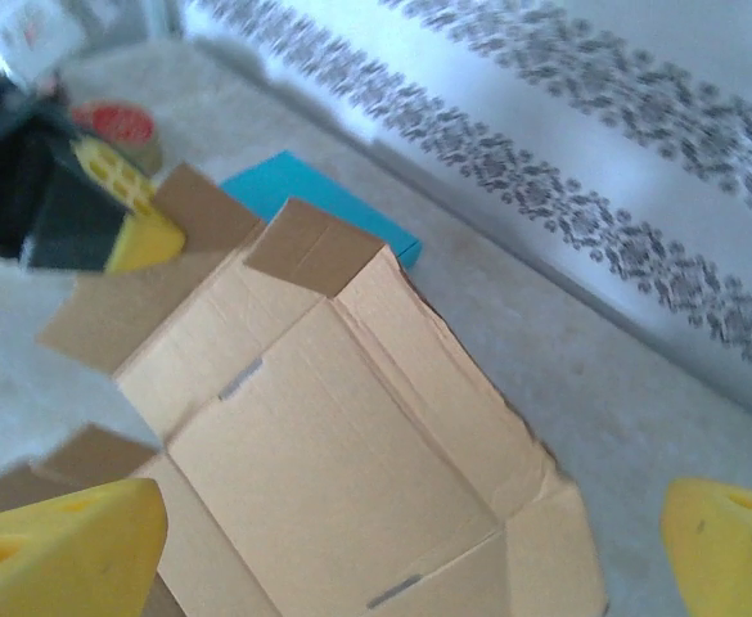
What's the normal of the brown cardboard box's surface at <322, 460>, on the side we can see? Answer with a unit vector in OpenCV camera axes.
[-0.39, 0.10, -0.91]
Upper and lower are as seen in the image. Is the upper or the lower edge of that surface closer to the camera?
Upper
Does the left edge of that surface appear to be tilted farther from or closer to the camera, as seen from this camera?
Farther
